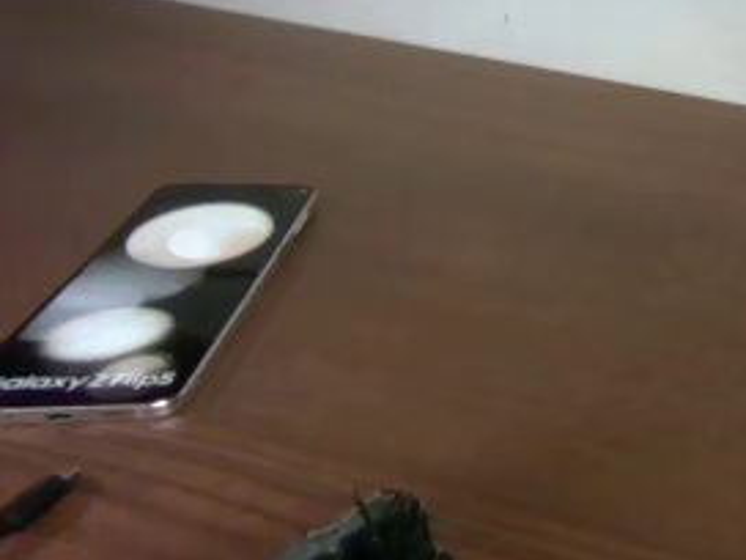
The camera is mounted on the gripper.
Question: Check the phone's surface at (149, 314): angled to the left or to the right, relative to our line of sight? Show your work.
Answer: Normal (right, down, forward): [-0.14, -0.83, -0.55]
Result: left

